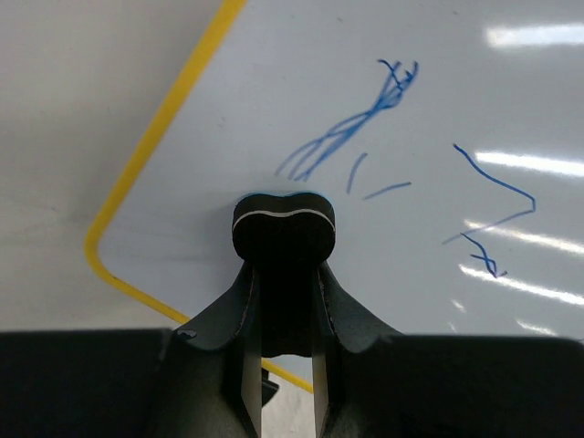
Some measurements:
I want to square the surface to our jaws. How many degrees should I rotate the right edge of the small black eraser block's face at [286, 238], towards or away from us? Turn it 3 degrees towards us
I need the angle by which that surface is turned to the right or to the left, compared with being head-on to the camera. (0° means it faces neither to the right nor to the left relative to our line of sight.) 2 degrees to the right
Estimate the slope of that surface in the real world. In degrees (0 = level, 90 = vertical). 31 degrees
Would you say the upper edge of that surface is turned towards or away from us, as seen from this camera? Towards us
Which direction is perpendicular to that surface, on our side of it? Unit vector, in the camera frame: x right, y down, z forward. x=0.05, y=0.40, z=-0.92
